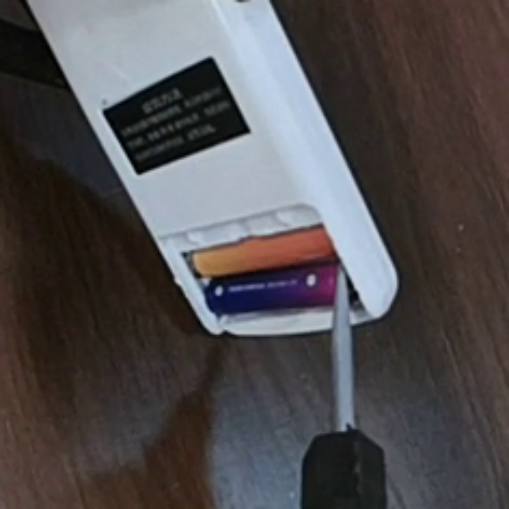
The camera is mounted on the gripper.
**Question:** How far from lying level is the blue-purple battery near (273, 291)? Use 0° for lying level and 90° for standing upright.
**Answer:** 54 deg

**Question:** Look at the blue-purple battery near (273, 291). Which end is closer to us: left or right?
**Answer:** Right

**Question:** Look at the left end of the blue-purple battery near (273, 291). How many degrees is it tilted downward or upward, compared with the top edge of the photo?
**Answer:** 7 deg down

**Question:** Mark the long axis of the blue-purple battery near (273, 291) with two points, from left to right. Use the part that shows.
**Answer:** (207, 299) and (339, 282)

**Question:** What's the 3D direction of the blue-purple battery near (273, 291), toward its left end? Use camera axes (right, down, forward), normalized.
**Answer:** [-0.71, 0.13, 0.69]

